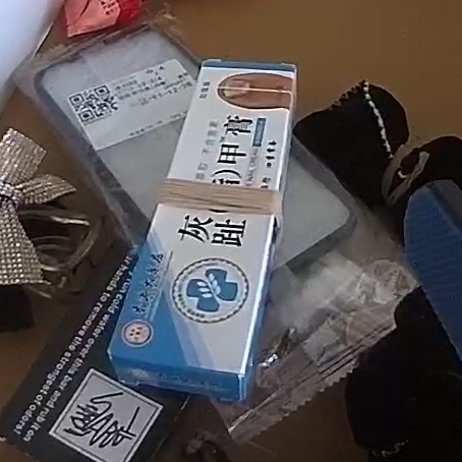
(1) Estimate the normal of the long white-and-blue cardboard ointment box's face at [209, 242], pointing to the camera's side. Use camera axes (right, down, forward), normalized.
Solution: x=-0.03, y=-0.59, z=-0.81
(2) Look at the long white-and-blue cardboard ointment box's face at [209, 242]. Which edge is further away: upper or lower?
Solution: Upper
